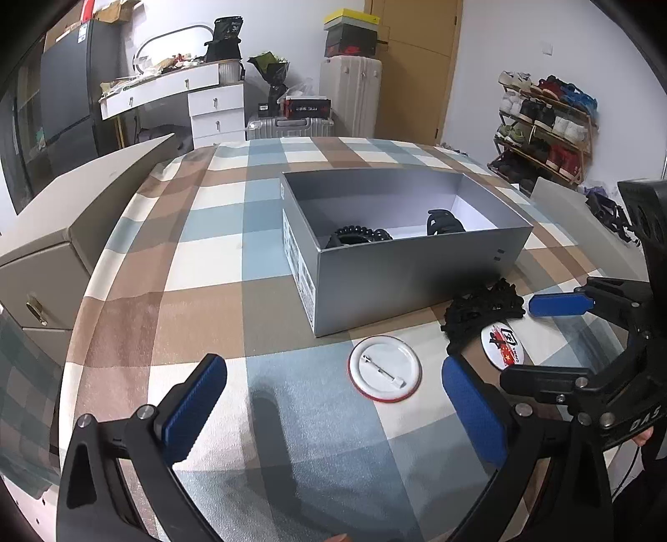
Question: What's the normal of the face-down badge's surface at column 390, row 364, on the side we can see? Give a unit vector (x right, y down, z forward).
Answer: (0.10, -0.74, -0.66)

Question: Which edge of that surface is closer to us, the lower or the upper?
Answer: Lower

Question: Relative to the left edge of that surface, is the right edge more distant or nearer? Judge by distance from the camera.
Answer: More distant

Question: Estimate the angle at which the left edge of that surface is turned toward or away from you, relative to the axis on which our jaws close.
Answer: 5 deg toward

